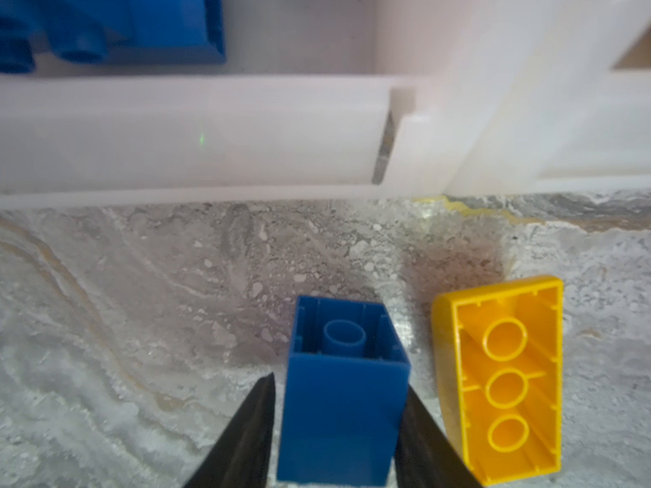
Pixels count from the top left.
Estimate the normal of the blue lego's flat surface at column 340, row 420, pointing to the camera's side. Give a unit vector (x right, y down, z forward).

(0.00, 0.24, -0.97)

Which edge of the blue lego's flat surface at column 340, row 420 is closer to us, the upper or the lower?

the upper edge

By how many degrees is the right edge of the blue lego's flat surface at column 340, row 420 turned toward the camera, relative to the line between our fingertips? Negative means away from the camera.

-1

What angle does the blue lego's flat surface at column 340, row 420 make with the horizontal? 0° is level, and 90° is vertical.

3 deg

